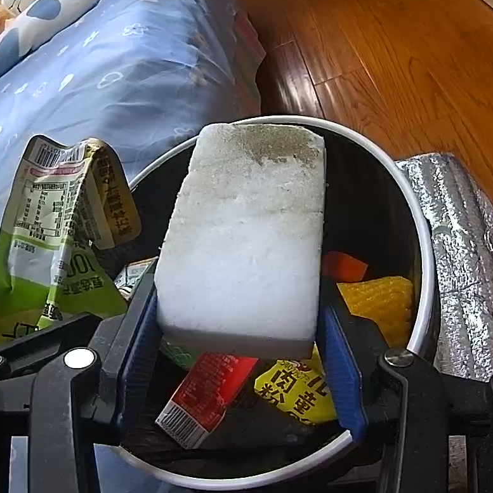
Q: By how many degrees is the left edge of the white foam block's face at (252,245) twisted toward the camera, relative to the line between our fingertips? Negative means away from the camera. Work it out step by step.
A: Normal (right, down, forward): [-0.09, -0.46, -0.88]
Line between the fingertips: [1.00, 0.00, 0.04]
Result: -7
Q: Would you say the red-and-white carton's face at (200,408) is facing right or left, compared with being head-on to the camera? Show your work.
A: Normal (right, down, forward): [-0.30, -0.51, -0.81]
Result: Left
